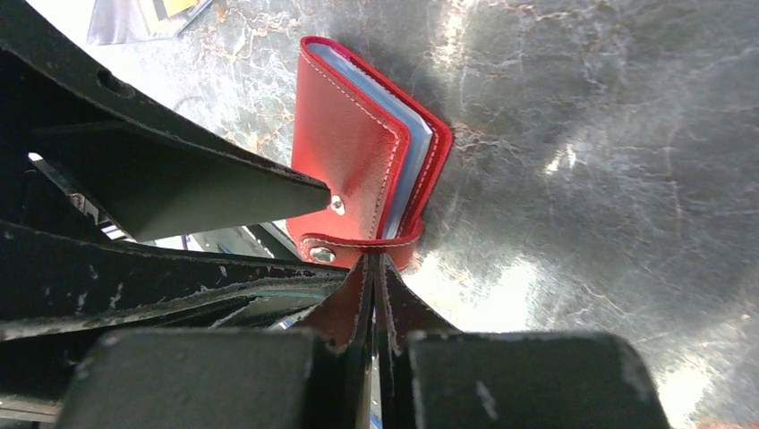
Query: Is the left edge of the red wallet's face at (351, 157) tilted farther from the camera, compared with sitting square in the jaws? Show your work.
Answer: Normal (right, down, forward): [-0.73, 0.27, -0.62]
Line between the fingertips: [1.00, 0.00, 0.00]
Result: yes
